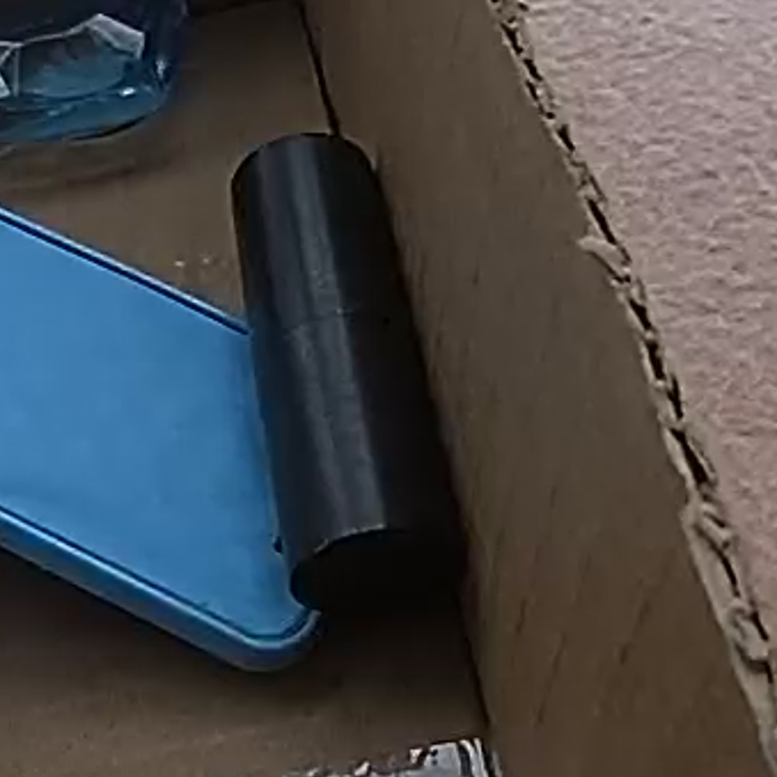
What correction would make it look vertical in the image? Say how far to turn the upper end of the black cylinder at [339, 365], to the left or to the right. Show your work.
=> Ends: upper [297, 133]; lower [383, 597]
Result: Turn it 10° right
